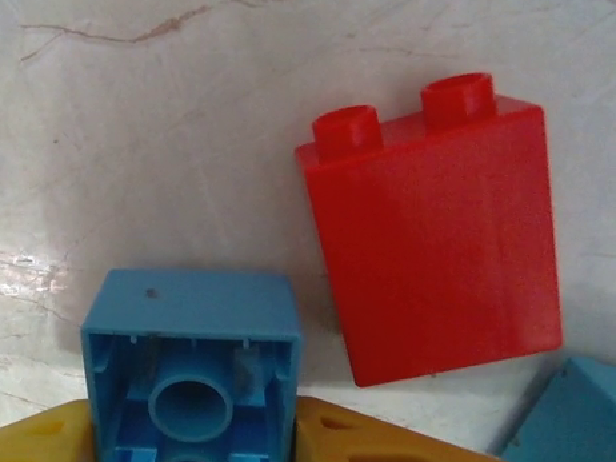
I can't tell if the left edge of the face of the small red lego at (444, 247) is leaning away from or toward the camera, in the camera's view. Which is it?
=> toward the camera
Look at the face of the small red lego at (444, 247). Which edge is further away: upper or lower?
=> the lower edge
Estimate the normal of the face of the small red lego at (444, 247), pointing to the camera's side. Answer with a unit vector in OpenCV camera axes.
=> x=0.12, y=0.36, z=-0.93
